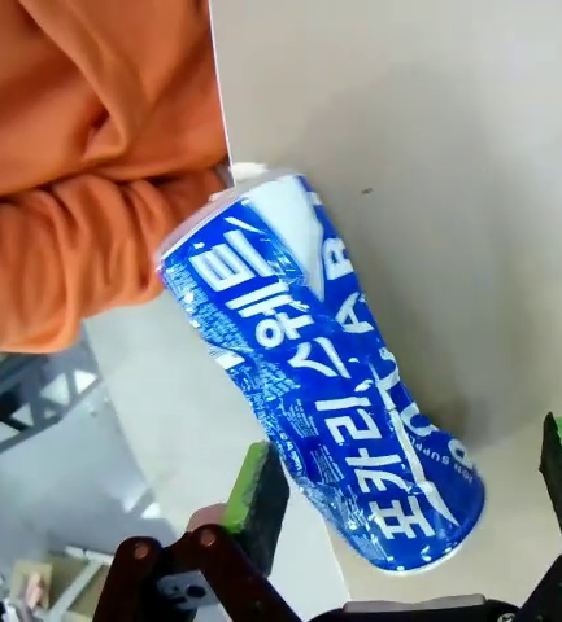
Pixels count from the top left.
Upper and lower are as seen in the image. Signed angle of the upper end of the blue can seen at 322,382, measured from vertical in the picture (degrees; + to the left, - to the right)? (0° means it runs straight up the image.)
32
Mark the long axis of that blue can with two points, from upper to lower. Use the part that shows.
213,198 and 442,558
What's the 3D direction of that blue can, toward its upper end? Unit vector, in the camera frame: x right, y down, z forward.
[-0.52, -0.85, -0.01]
